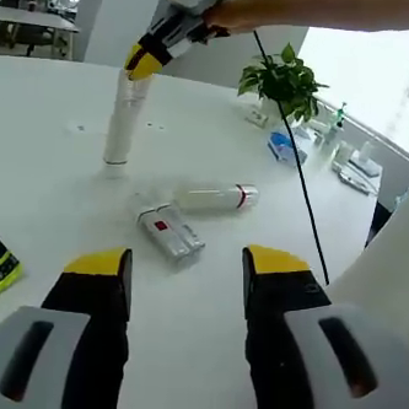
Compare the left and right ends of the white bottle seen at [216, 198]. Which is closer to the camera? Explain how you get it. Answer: Ends: right [258, 196]; left [174, 198]
Axis, left to right (right, down, forward): (0.87, -0.02, 0.50)
Result: The left end.
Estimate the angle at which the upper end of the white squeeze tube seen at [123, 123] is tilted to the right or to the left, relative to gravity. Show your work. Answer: Ends: upper [134, 72]; lower [113, 174]
Axis, lower to upper (right, down, forward): (0.32, -0.75, -0.57)
Up: (0.37, -0.74, -0.56)
Result: To the left by 3°.
